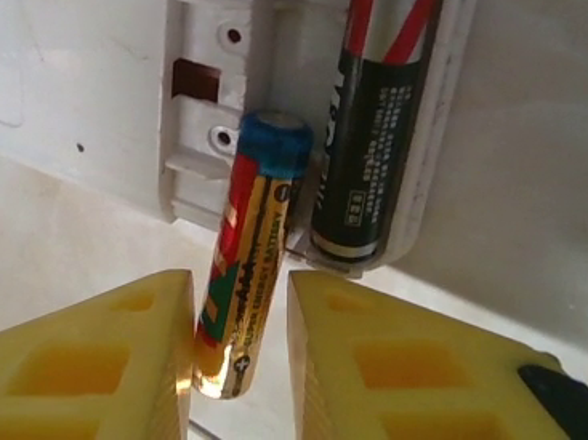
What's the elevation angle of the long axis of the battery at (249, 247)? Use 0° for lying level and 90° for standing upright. 5°.
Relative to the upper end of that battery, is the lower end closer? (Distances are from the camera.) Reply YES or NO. NO
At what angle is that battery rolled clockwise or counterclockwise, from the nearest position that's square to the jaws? 12° clockwise.
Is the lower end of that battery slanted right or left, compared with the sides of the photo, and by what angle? 14° left.
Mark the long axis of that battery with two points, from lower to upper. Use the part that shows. (212, 397) and (281, 112)
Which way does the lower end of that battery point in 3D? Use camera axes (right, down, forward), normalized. x=-0.23, y=0.83, z=0.51
